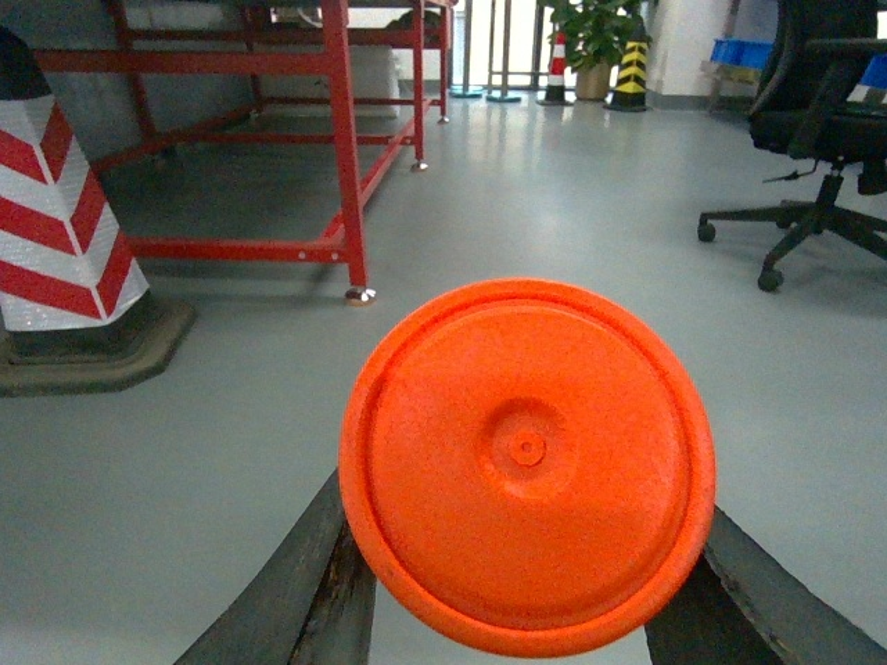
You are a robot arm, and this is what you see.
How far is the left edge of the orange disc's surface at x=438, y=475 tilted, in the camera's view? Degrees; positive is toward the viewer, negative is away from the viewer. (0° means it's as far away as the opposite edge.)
-4
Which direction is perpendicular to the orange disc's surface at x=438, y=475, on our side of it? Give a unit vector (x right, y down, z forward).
(-0.07, -0.17, -0.98)
